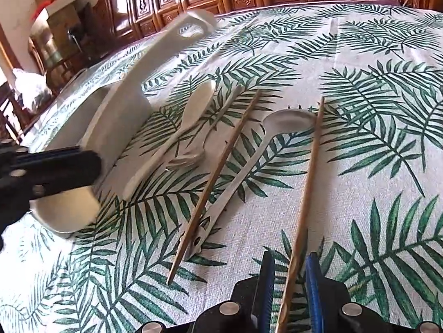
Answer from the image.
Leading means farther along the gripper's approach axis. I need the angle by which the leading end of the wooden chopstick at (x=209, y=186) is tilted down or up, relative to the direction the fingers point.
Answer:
up by 43 degrees
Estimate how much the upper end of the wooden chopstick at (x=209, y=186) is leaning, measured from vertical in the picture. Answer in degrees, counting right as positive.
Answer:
25
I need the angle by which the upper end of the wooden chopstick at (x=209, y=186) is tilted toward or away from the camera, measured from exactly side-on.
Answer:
away by 33 degrees
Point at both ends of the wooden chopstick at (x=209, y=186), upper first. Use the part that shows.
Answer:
(x=260, y=90) and (x=168, y=285)
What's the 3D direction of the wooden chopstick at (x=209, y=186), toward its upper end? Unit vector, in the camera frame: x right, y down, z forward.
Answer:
x=0.37, y=-0.76, z=0.53
